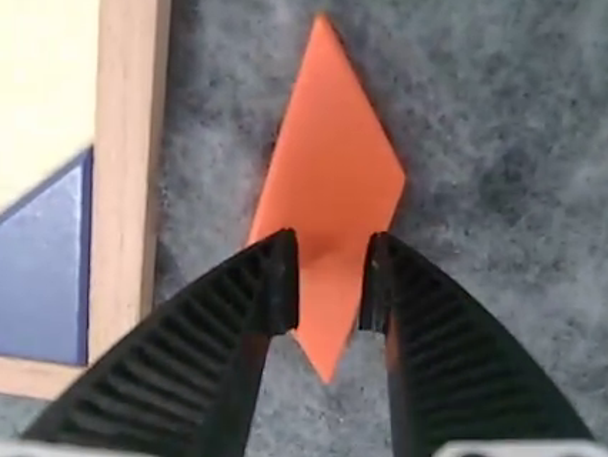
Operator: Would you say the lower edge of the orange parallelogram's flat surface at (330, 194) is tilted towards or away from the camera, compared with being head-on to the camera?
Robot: Away from the camera.
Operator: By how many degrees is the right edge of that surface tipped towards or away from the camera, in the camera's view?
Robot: 4° towards the camera.
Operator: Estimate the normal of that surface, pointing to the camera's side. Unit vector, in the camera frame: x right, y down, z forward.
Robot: x=-0.10, y=0.43, z=-0.90
